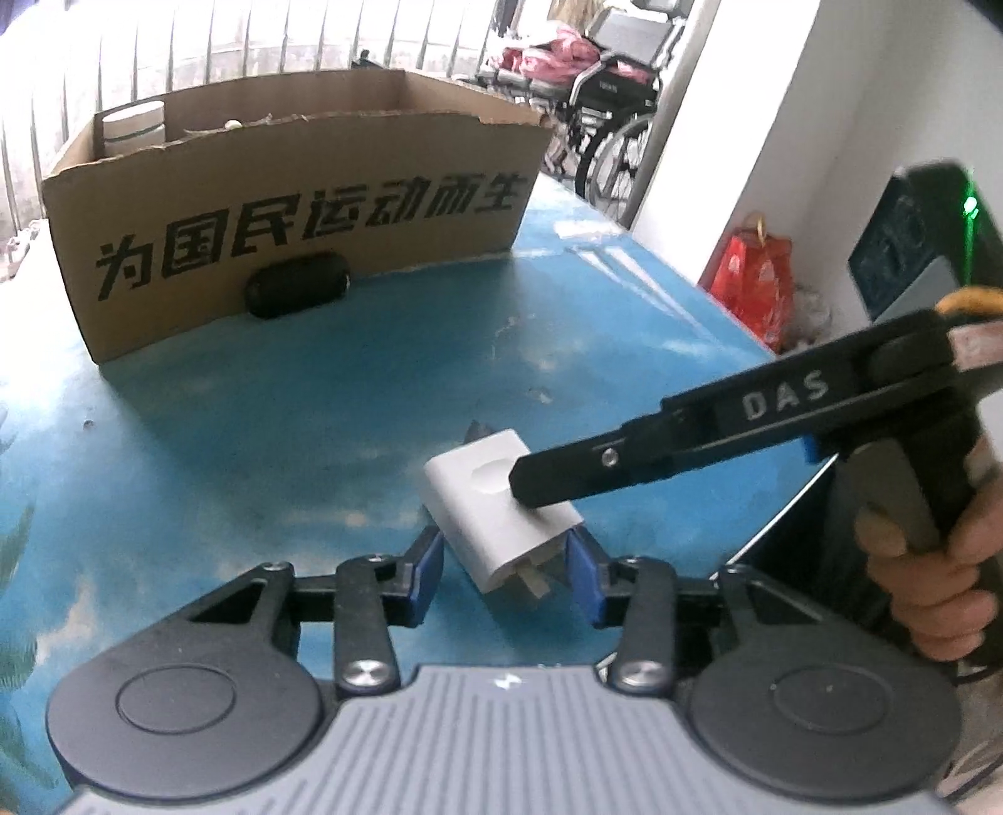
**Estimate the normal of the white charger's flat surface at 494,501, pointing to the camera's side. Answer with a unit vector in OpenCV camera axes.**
(0.12, -0.62, -0.77)

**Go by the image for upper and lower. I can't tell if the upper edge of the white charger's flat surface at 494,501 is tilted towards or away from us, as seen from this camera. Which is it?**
Away from us

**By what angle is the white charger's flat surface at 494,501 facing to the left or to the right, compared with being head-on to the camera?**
7 degrees to the right

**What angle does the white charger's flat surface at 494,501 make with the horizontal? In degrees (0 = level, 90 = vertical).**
8 degrees

